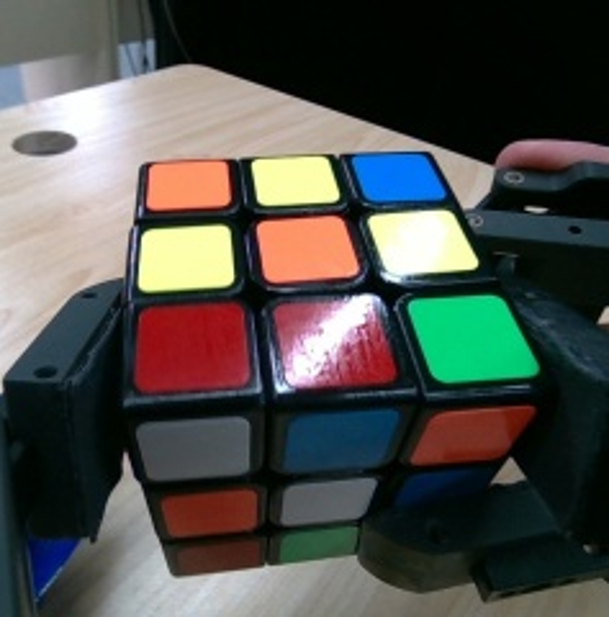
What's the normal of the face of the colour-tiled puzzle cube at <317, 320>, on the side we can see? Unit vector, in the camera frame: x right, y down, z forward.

(0.09, -0.65, -0.76)

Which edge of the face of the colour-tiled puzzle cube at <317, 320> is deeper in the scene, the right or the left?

Right

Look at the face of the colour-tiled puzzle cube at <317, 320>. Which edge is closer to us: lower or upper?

Lower

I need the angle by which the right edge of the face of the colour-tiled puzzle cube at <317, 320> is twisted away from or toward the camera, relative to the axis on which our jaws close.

Away by 1 degree

